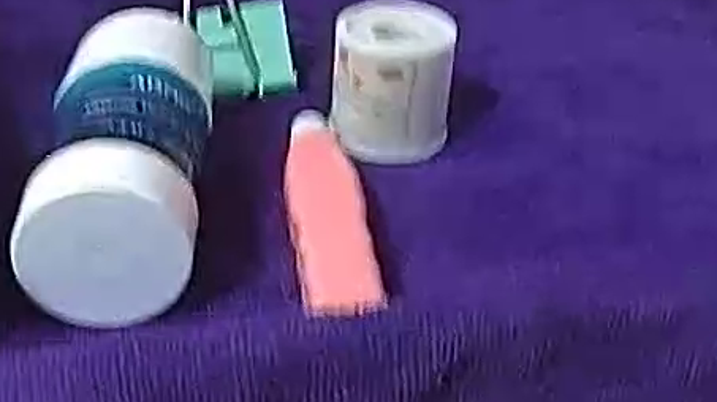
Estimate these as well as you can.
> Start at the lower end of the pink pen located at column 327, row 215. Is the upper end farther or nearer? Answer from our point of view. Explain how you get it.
Ends: upper column 307, row 117; lower column 348, row 314
Axis, lower to upper (right, down, forward): x=-0.14, y=-0.58, z=0.80
Result: Farther.
